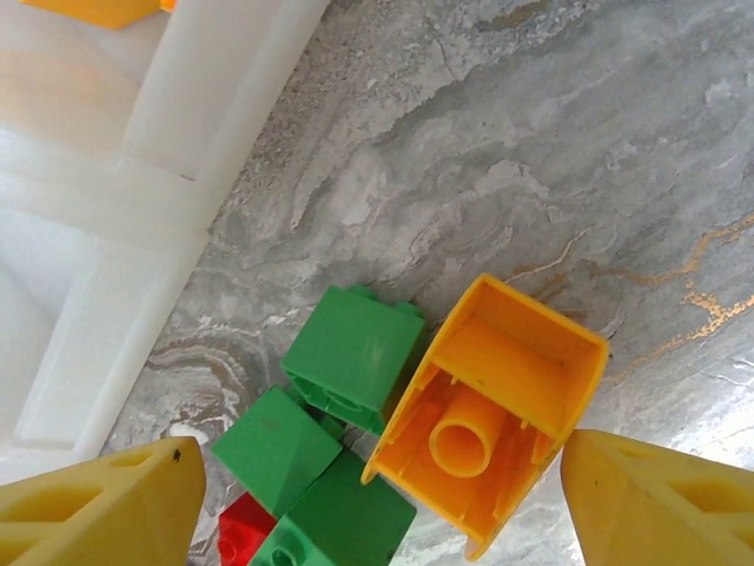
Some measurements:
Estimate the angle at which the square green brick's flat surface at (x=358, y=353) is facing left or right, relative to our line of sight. Left by 8°.
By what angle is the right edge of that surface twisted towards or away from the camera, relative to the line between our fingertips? Towards by 5°.
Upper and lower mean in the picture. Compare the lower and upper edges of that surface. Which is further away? Upper.
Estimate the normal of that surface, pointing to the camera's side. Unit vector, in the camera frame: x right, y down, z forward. x=-0.10, y=-0.55, z=-0.83
